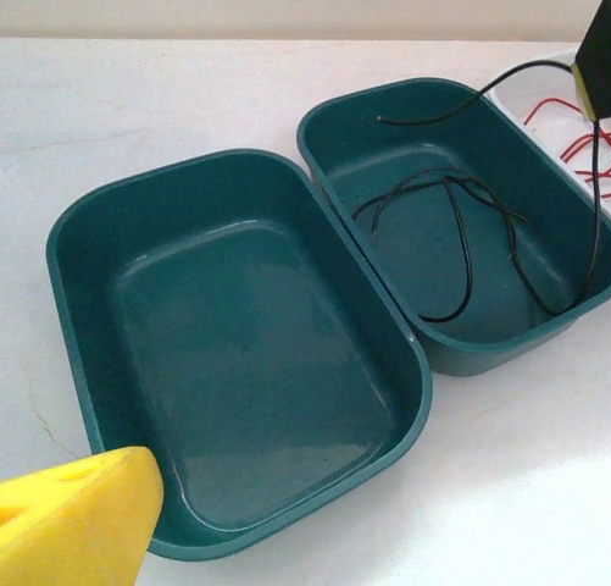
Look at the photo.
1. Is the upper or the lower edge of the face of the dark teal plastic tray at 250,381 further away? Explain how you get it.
Normal (right, down, forward): [-0.08, -0.55, -0.83]
Result: The upper edge
